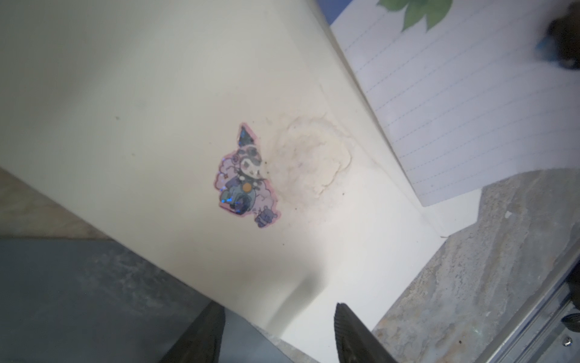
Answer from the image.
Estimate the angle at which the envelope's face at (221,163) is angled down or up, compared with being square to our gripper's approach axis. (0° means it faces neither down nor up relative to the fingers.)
Up by 12°.
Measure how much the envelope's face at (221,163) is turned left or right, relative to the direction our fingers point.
Right by 15°.
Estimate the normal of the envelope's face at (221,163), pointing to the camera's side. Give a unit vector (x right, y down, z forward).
x=0.31, y=0.19, z=-0.93
